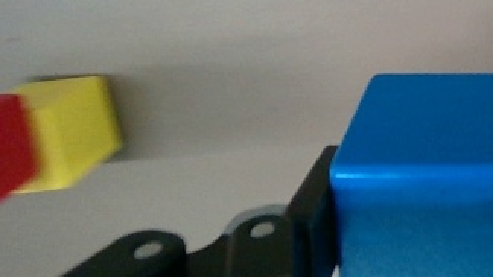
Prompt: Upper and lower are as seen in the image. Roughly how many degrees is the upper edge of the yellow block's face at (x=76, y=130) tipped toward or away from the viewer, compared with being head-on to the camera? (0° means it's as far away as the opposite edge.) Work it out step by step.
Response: Normal (right, down, forward): (0.86, -0.02, -0.52)
Result: Away from the viewer by 1 degree.

